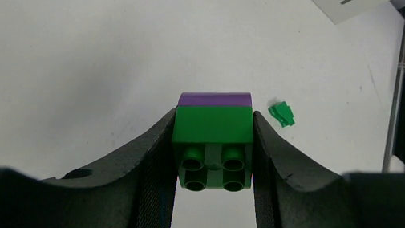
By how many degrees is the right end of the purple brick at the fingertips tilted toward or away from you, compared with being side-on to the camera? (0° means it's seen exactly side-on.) 5° toward me.
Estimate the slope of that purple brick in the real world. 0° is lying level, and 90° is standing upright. 37°.
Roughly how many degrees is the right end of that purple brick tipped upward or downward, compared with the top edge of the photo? 0°.
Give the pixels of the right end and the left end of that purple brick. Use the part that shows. (x=251, y=99) and (x=178, y=99)
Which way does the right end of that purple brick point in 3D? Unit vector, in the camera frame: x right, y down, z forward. x=0.99, y=0.01, z=-0.12
